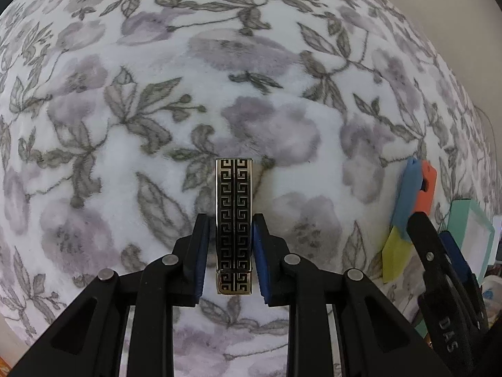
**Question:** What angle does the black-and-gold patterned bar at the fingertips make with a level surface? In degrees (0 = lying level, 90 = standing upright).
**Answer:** 0 degrees

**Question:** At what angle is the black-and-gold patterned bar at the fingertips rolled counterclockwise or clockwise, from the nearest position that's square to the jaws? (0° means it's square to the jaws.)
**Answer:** Clockwise by 1 degree

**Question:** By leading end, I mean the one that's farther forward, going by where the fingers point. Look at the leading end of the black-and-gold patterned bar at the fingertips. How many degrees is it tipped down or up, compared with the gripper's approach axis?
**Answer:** Up by 67 degrees

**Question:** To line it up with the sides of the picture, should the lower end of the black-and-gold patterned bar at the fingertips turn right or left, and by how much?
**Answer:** Turn it right by 1 degree

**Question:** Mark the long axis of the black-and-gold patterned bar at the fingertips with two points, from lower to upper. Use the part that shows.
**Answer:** [231, 294] and [235, 157]

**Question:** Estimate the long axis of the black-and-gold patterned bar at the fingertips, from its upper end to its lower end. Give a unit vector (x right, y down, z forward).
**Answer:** (-0.01, 1.00, -0.02)

